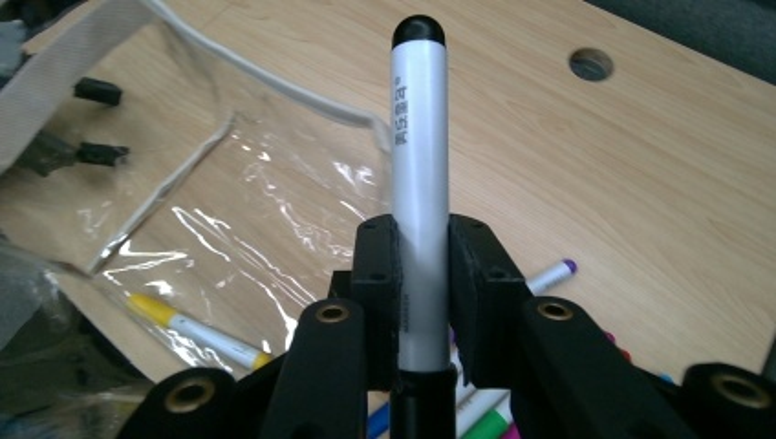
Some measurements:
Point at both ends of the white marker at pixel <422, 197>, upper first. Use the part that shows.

<416, 17> and <427, 370>

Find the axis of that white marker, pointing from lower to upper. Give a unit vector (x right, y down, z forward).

[-0.02, -0.99, 0.10]

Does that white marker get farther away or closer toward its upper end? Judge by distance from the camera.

Farther away

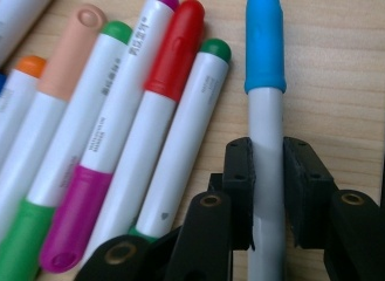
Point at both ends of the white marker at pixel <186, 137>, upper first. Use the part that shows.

<222, 41> and <148, 239>

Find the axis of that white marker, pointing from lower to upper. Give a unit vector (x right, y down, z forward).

[0.35, -0.94, -0.01]

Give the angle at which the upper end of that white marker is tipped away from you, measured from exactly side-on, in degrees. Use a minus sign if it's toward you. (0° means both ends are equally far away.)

-1

